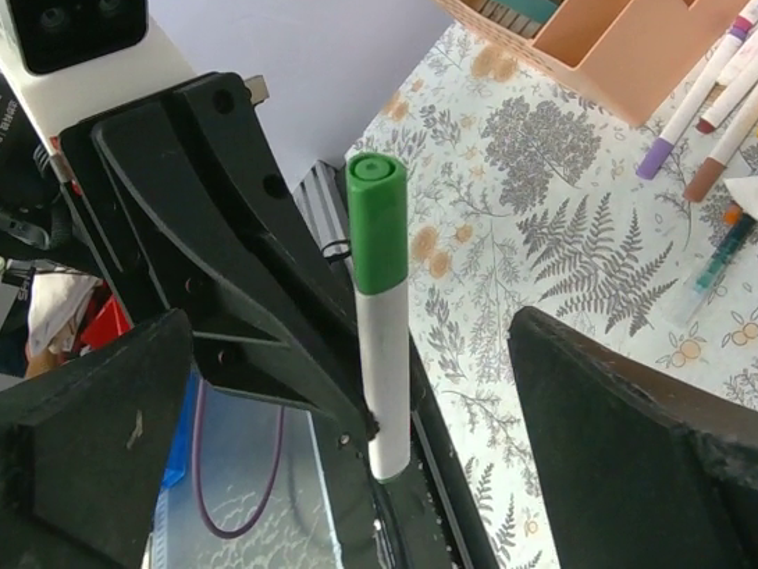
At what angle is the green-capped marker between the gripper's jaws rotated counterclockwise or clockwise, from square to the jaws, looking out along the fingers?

3 deg counterclockwise

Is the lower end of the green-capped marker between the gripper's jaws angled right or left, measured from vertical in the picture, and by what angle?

3 deg right

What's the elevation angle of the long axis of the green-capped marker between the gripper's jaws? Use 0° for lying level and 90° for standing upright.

43 deg

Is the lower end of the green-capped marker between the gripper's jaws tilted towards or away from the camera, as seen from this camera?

away from the camera

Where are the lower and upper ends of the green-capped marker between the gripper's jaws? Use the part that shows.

column 392, row 480 and column 375, row 153

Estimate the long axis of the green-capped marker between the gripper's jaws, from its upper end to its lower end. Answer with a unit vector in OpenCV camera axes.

(0.04, 0.70, 0.72)

